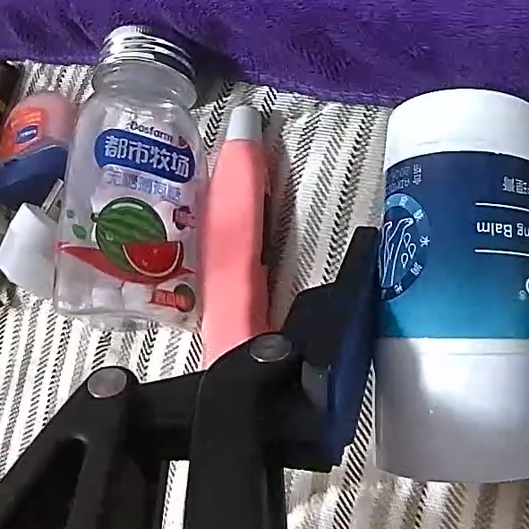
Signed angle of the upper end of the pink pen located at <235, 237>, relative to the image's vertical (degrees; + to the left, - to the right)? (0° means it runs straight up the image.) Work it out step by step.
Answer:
Ends: upper <248, 106>; lower <230, 369>
Result: -4
